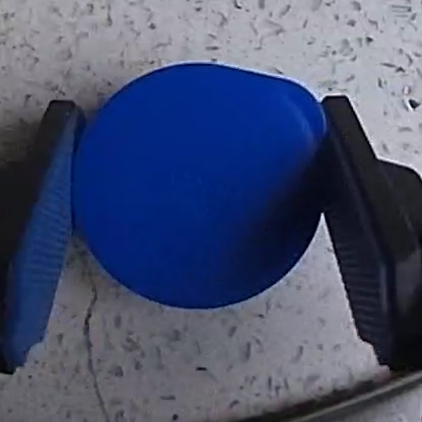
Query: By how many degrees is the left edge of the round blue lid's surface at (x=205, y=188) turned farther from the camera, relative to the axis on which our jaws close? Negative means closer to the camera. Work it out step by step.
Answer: Normal (right, down, forward): (-0.05, 0.08, -1.00)
Line between the fingertips: (1.00, 0.00, 0.02)
Result: 4
